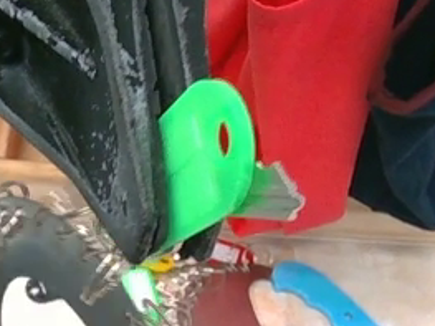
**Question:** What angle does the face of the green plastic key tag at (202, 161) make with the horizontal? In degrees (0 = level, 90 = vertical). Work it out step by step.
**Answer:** Normal (right, down, forward): (-0.85, 0.05, -0.53)
Up: (0.19, -0.69, -0.70)
Result: 80°

